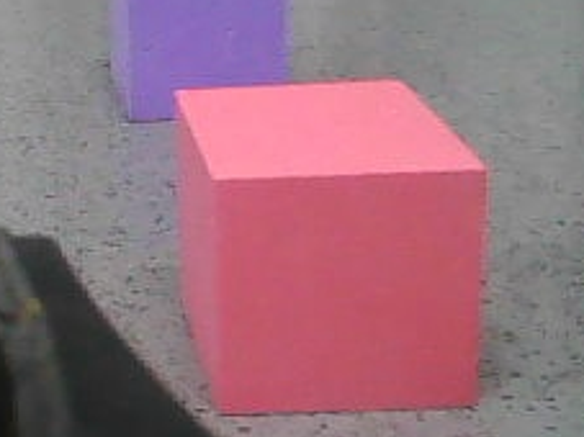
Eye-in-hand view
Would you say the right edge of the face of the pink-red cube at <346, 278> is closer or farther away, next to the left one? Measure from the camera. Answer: Farther away
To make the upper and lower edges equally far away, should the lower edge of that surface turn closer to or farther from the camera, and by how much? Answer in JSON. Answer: {"turn": "closer", "degrees": 29}
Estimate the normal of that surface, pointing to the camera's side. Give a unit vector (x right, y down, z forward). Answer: [0.19, 0.44, -0.88]
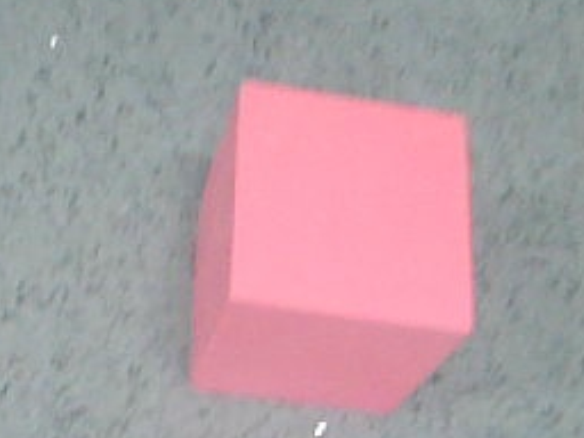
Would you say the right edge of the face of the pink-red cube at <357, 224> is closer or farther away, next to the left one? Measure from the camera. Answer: Farther away
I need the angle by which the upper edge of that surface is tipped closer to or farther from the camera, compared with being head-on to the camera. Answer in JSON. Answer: {"direction": "farther", "degrees": 30}
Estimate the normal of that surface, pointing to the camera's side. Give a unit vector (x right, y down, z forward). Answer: [0.24, -0.48, -0.84]
